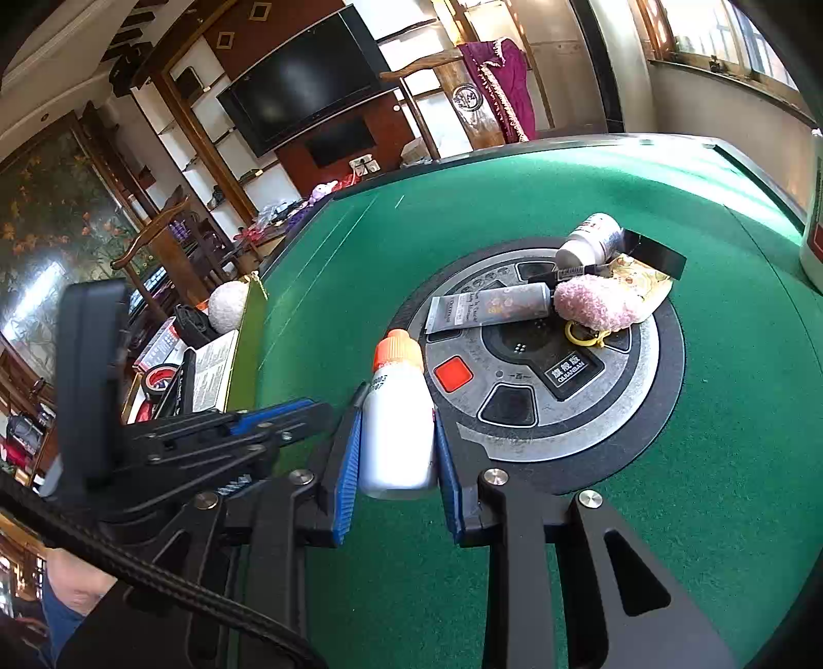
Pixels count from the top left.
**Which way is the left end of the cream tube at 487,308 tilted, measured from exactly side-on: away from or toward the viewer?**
Away.

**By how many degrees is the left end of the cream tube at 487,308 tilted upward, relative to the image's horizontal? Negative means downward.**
-8

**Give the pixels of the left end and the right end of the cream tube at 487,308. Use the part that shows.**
422,316 and 551,299

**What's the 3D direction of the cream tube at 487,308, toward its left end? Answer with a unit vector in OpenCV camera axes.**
(-0.81, 0.09, 0.58)

